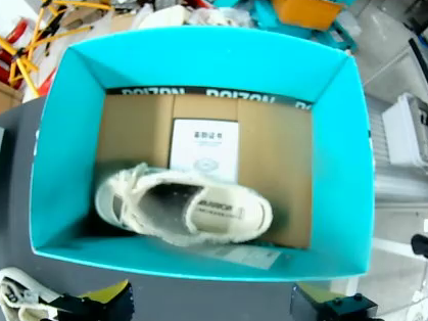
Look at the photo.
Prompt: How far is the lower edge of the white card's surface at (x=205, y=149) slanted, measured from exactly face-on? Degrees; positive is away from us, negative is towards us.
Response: -14

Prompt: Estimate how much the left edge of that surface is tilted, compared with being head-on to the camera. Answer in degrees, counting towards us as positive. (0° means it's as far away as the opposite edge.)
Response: -2

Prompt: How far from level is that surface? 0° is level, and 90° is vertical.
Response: 1 degree

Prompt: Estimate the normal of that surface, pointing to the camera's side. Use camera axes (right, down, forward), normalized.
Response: x=0.00, y=-0.19, z=-0.98

